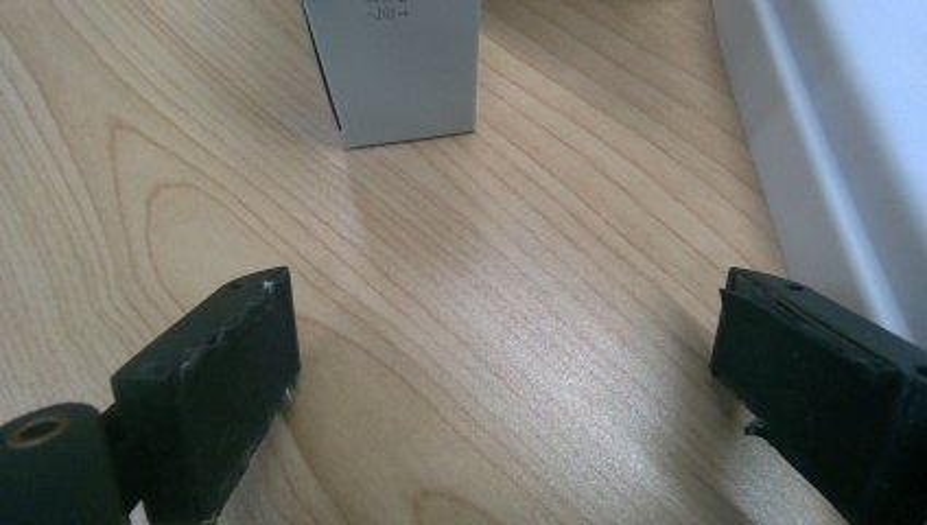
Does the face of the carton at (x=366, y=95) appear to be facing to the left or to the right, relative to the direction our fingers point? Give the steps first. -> Normal (right, down, forward): (0.22, 0.85, -0.47)
Fingers: (-0.01, -0.31, 0.95)
Result: Right
